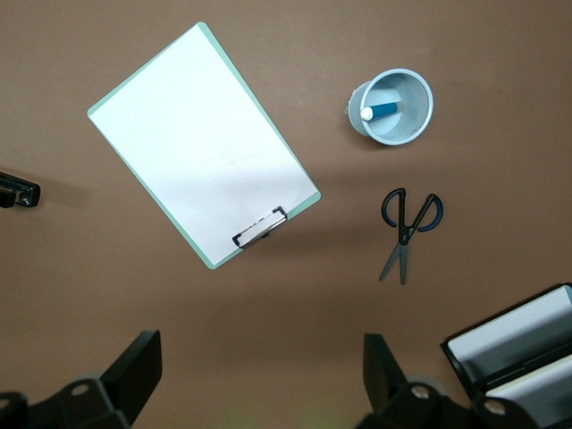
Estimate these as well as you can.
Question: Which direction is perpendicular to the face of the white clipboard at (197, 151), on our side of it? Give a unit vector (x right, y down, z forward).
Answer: x=-0.01, y=0.24, z=-0.97

